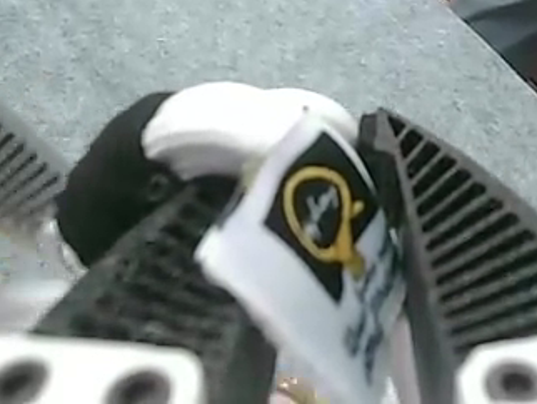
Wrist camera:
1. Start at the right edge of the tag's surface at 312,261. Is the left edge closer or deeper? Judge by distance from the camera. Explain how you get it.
Normal (right, down, forward): x=0.70, y=-0.22, z=-0.68
Result: Closer
